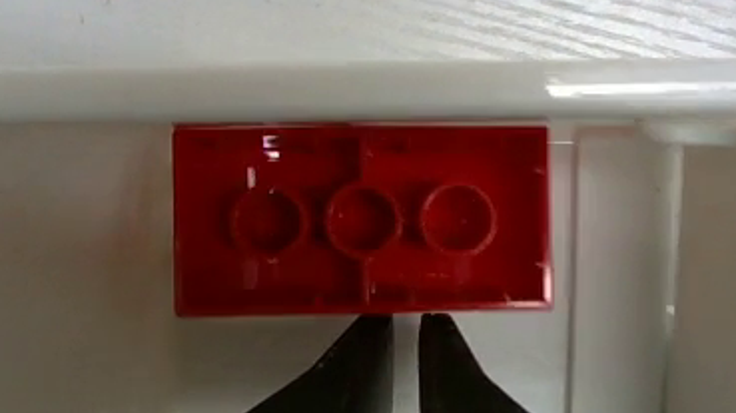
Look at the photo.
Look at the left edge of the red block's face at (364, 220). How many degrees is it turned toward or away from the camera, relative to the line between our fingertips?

3 degrees toward.

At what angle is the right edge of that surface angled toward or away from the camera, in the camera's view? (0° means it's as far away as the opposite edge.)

3 degrees toward.

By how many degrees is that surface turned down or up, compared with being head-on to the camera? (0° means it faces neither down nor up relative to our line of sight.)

1 degree down.

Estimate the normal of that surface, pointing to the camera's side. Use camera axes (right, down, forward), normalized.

(-0.05, 0.00, -1.00)

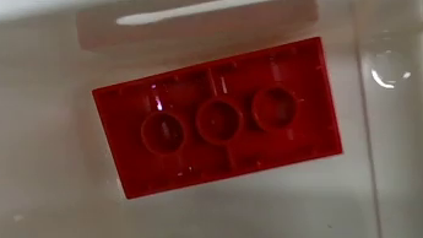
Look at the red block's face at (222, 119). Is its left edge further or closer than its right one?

Further.

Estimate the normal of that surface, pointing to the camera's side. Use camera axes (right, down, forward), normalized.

(-0.24, 0.12, -0.96)

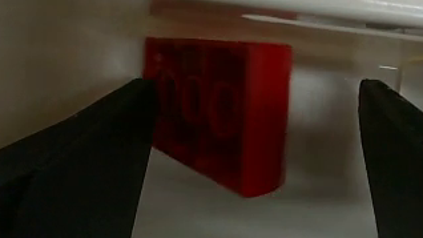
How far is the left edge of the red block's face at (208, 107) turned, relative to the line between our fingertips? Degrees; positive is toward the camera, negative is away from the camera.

-48

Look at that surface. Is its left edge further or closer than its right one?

Further.

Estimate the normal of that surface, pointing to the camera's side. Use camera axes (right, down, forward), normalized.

(-0.83, 0.04, -0.56)

